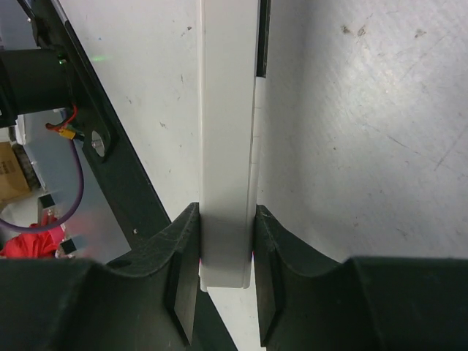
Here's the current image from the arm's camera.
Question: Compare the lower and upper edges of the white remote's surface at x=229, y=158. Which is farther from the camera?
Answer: Lower

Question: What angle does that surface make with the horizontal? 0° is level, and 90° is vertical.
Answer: 43 degrees

